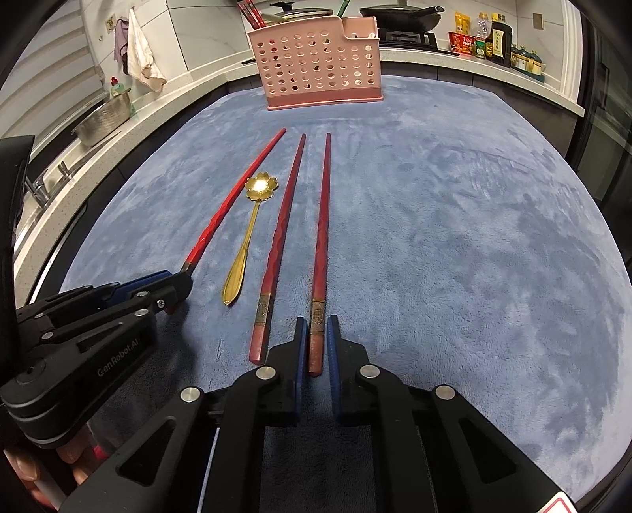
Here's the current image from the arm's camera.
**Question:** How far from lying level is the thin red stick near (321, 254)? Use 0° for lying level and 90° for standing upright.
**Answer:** 1°

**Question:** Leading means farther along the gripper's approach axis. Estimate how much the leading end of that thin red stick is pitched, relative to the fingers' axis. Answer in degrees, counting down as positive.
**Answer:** -40

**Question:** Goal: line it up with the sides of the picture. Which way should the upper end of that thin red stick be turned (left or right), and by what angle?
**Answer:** turn it 4° left

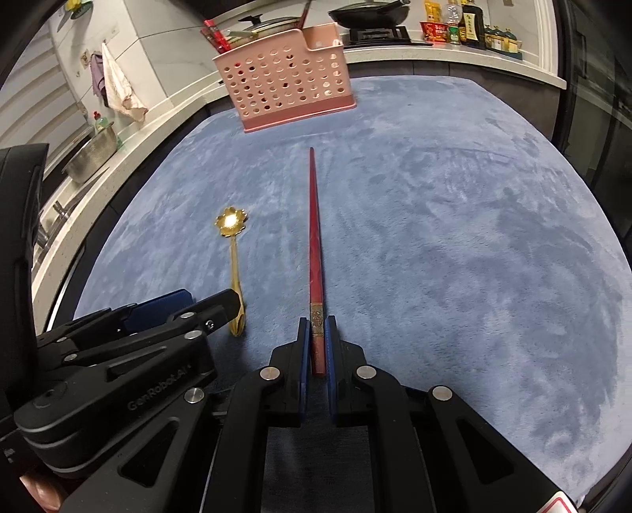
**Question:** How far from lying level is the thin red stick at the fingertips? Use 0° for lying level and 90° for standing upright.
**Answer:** 4°

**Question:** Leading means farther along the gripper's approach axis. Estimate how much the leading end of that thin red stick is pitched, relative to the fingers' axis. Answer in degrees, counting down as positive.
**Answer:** -36

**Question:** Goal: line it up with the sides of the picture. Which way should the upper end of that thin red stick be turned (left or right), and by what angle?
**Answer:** turn it 2° right

